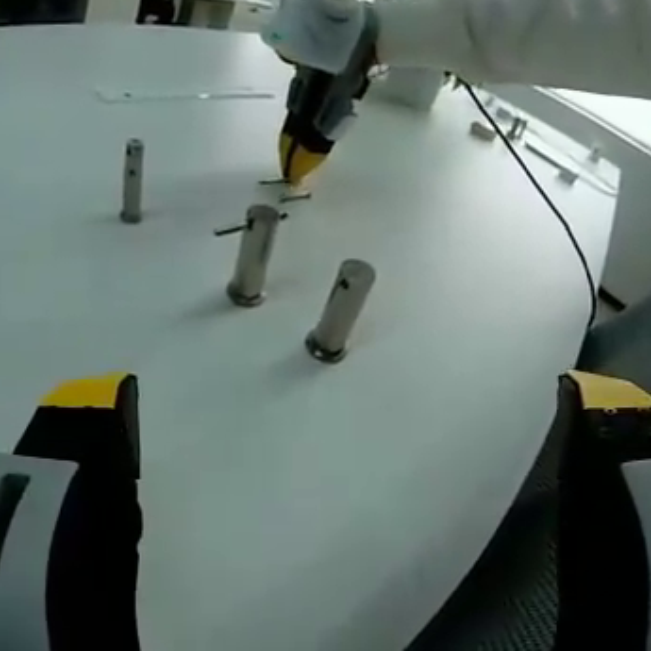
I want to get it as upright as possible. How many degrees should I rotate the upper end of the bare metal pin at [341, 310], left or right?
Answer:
0°.
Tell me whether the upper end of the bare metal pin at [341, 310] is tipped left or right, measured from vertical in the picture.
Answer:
Right.
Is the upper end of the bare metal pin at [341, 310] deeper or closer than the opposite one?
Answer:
Closer.
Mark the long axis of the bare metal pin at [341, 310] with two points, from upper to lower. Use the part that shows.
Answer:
[363, 261] and [318, 360]
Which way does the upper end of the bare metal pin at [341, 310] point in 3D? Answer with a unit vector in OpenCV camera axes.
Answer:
[0.28, -0.66, -0.70]
